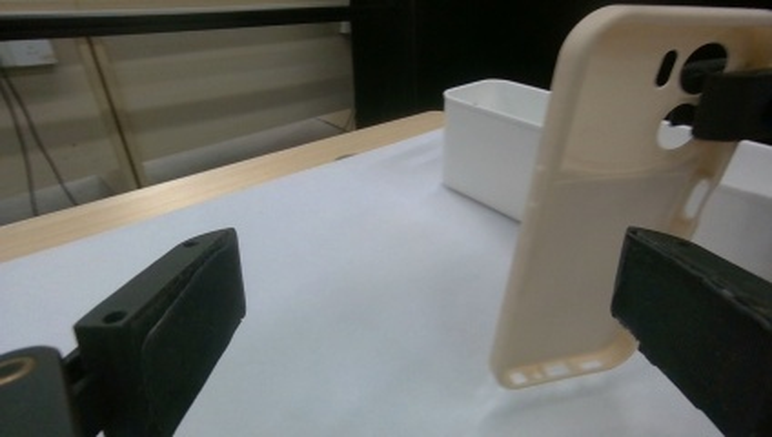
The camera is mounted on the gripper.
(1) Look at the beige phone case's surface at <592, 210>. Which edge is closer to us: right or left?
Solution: Left.
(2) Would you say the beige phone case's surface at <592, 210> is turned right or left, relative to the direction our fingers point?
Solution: Right.
